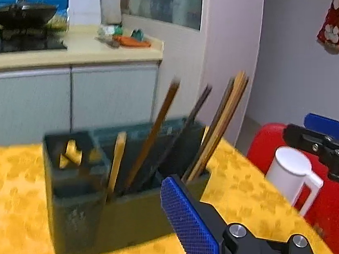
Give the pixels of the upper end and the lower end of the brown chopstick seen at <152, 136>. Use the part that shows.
<177, 80> and <123, 191>
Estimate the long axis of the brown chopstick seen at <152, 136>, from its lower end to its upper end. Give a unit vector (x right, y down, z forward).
(0.37, -0.71, -0.60)
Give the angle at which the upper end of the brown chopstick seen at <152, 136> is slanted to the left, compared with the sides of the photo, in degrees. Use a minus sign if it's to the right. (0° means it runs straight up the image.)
-26
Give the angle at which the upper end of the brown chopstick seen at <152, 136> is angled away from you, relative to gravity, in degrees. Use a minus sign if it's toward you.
-12
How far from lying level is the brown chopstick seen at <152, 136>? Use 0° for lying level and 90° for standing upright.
73 degrees
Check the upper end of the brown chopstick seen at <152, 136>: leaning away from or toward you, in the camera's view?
Toward
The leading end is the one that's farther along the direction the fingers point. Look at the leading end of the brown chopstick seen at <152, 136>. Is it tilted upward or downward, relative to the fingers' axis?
Down
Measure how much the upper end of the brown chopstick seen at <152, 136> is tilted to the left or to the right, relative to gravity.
Right by 12 degrees
